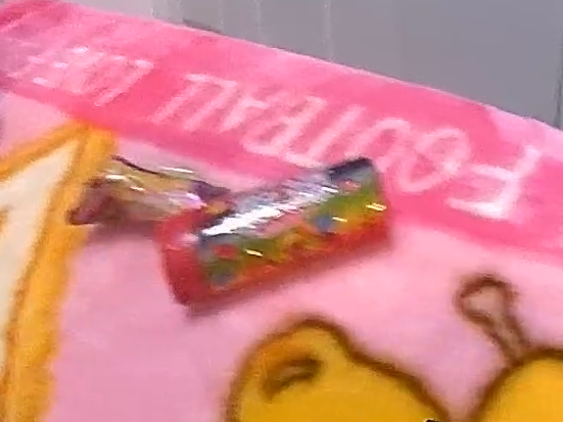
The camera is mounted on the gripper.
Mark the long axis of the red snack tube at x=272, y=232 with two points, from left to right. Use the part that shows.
x=164, y=270 and x=384, y=196

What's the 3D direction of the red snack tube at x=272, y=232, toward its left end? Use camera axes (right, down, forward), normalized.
[-0.96, 0.27, 0.01]

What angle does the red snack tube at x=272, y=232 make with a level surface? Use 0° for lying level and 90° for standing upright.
0 degrees

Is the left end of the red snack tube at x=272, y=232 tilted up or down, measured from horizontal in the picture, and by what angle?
19 degrees down

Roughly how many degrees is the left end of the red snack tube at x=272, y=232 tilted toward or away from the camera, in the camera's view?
2 degrees away

